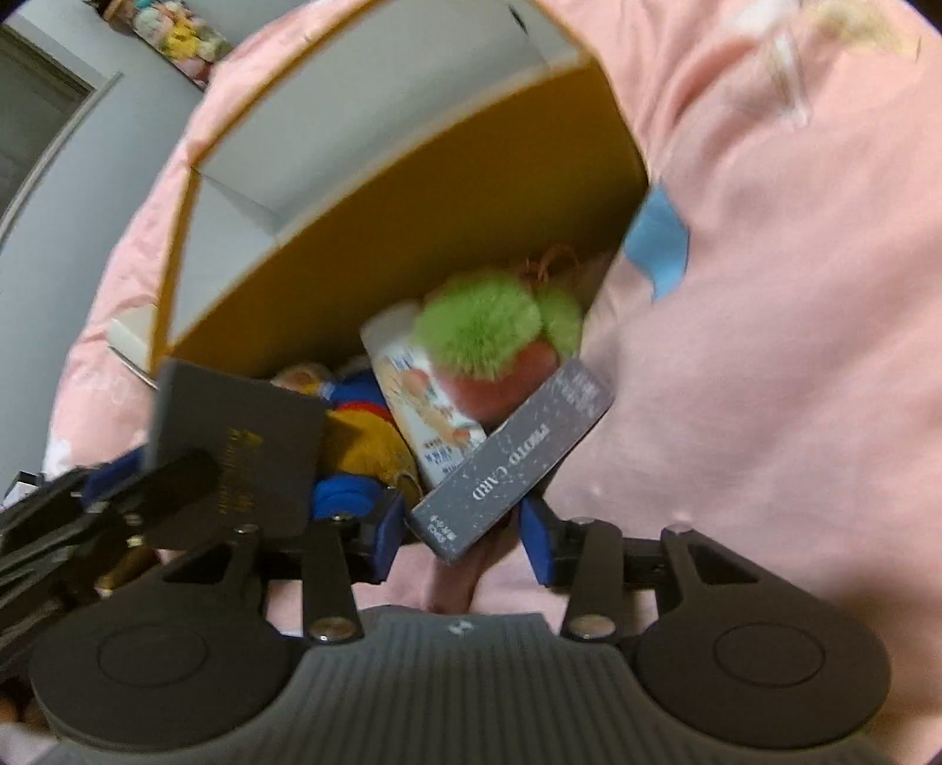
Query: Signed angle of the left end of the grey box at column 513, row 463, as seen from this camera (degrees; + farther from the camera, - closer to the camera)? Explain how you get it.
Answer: Ends: left column 426, row 544; right column 597, row 379
Axis, right to left (right, down, forward): [-0.71, 0.59, -0.38]
Result: -21
